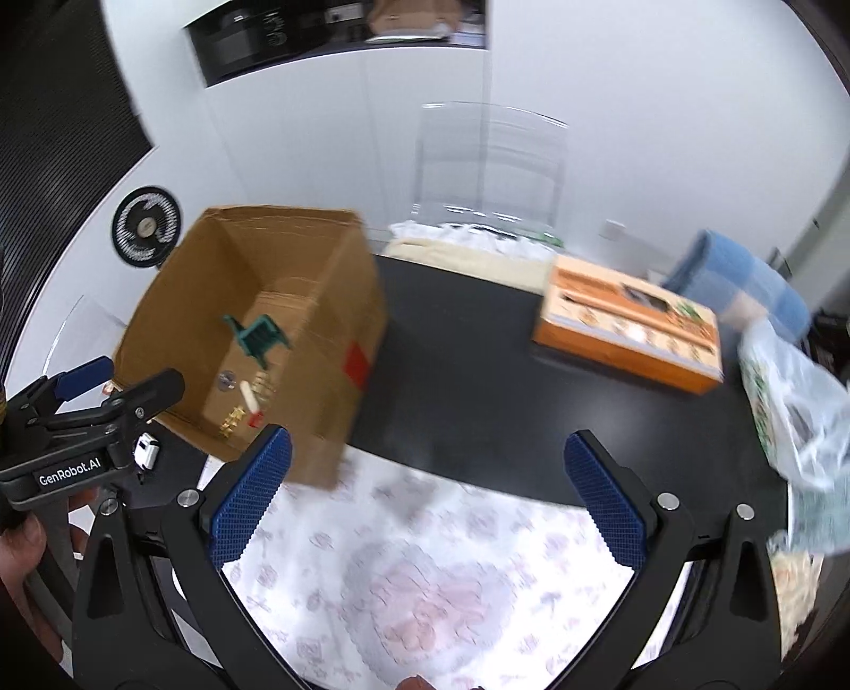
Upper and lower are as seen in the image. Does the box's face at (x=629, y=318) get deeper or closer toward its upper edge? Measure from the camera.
Deeper
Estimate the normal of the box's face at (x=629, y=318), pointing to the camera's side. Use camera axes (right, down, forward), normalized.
(-0.07, -0.46, -0.89)
